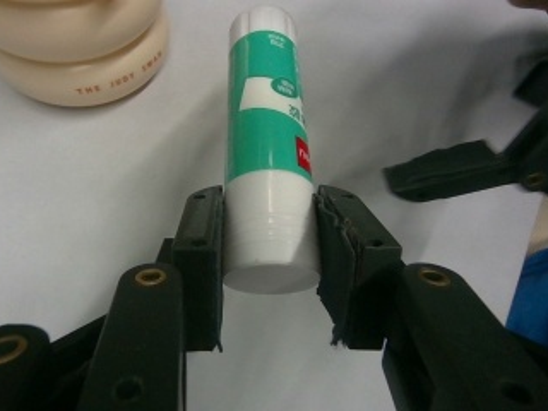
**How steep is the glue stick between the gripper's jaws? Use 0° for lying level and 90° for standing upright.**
1°

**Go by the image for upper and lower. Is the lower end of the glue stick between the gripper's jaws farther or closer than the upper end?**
closer

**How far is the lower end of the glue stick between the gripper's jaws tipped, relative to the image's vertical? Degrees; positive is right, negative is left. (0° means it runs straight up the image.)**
2

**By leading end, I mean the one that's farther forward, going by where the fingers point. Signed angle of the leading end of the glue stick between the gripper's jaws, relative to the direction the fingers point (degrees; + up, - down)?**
47

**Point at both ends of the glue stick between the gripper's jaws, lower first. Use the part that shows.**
(272, 293) and (263, 7)

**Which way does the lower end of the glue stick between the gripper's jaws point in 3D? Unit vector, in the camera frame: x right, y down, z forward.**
(0.03, 0.90, -0.44)

